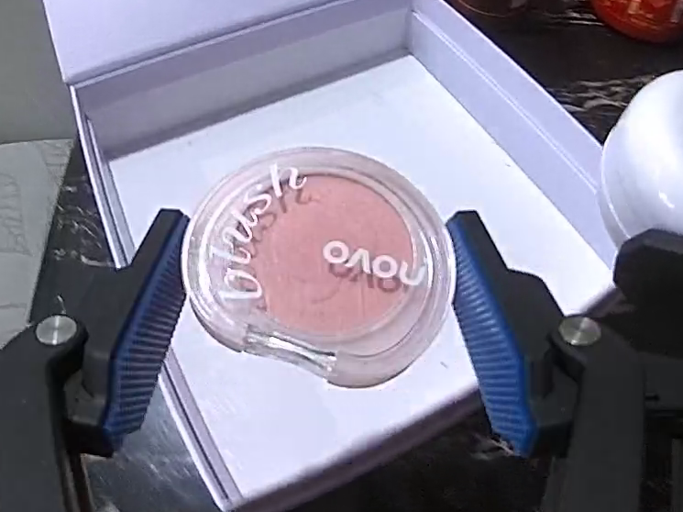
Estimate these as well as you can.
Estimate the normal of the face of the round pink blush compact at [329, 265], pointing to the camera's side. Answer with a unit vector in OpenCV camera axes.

(0.20, -0.36, -0.91)

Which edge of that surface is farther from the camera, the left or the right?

right

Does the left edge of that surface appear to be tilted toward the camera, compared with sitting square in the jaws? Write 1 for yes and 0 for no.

1

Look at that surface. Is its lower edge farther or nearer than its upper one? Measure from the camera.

nearer

